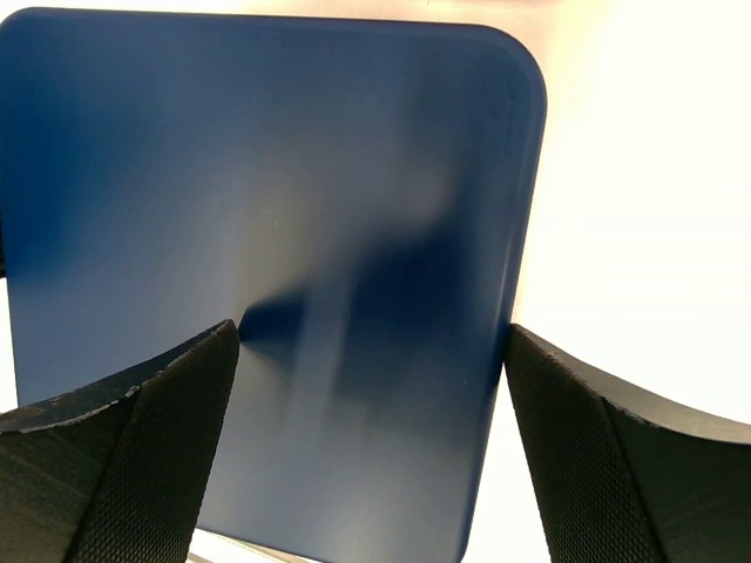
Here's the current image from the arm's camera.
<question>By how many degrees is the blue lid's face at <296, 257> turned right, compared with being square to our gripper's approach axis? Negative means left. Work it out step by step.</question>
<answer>Normal (right, down, forward): [-0.23, 0.17, -0.96]
Fingers: [0.01, -0.77, 0.64]
Result: -17</answer>
